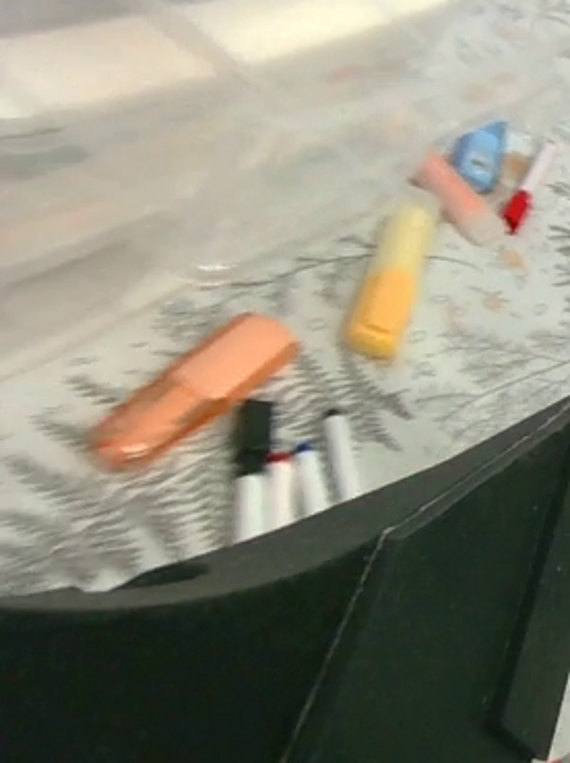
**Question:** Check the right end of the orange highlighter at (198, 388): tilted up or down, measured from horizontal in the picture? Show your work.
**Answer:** Ends: right (283, 325); left (101, 459)
Result: up

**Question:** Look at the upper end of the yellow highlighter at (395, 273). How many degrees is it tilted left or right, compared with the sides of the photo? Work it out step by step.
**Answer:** Ends: upper (421, 192); lower (368, 355)
Result: right by 18 degrees

